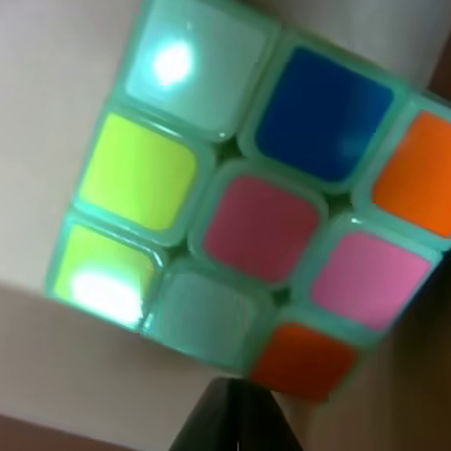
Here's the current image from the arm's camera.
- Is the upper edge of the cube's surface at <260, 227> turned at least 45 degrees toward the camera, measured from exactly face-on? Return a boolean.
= False
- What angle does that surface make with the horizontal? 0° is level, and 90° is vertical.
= 1 degree
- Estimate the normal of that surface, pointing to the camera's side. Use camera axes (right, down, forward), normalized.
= [-0.08, 0.41, -0.91]
